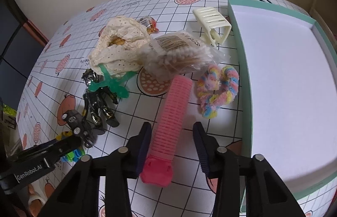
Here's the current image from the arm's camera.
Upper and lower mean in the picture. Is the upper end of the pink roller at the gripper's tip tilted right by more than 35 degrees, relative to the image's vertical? no
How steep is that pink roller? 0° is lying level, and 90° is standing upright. 2 degrees
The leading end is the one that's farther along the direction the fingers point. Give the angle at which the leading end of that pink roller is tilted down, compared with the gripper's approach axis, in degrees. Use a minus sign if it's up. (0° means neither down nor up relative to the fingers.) -52
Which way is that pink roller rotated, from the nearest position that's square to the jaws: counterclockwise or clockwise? clockwise
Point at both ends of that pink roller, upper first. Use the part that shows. (183, 76) and (152, 185)
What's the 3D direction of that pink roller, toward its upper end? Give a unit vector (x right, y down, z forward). x=0.27, y=-0.93, z=0.26
